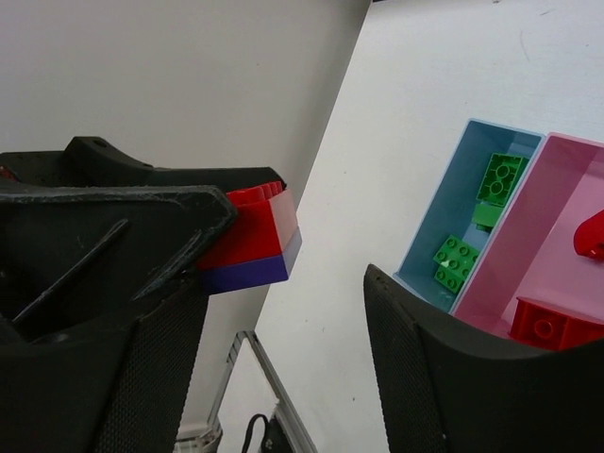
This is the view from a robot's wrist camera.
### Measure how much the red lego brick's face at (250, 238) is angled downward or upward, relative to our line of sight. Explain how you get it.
Normal (right, down, forward): (-0.09, 0.20, -0.98)
Result: Down by 14°

